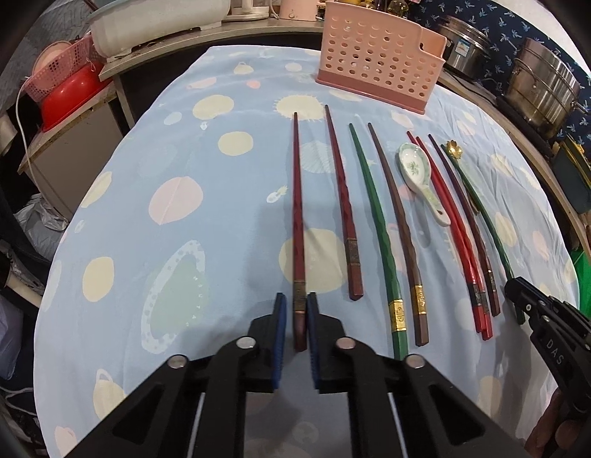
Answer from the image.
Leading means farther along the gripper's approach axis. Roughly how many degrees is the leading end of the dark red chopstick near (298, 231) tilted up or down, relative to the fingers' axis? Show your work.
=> Ends: upper (295, 112); lower (300, 351)
Axis, lower to upper (right, down, forward): (-0.01, -0.82, 0.57)
Fingers: (-0.01, -0.22, 0.98)
Result: Up by 43 degrees.
